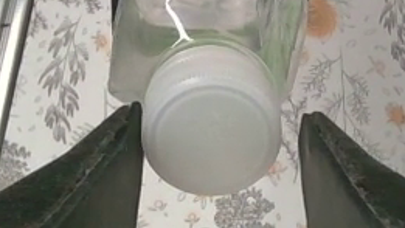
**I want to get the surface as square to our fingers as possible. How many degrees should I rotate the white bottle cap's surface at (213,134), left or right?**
Turn it left by 6°

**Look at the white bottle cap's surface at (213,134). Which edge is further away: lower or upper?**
The lower edge

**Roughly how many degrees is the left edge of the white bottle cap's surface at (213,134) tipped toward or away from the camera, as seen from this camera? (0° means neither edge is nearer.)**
Toward the camera by 5°

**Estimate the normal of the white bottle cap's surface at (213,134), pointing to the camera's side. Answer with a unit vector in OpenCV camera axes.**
(0.06, 0.49, -0.87)

